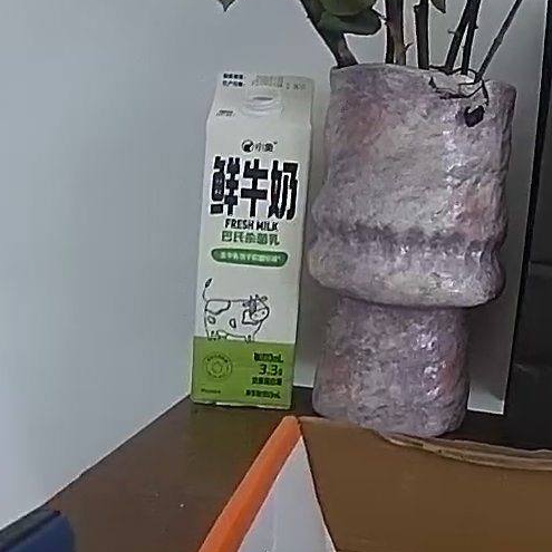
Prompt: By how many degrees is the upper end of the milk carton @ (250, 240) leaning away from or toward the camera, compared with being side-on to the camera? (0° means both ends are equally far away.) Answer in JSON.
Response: {"direction": "toward", "degrees": 6}

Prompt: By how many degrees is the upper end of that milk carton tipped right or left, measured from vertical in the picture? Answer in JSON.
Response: {"direction": "right", "degrees": 1}

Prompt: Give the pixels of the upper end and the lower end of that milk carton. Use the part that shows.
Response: (255, 74) and (247, 406)

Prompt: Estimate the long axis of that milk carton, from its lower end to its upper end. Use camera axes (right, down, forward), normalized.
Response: x=0.03, y=-0.99, z=-0.14

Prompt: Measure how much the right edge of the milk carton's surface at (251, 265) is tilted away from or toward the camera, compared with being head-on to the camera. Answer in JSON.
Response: {"direction": "toward", "degrees": 4}

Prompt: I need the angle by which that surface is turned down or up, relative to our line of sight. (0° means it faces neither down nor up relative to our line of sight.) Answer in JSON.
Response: {"direction": "down", "degrees": 8}

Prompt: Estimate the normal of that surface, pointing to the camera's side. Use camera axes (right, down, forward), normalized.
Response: x=-0.04, y=0.14, z=-0.99

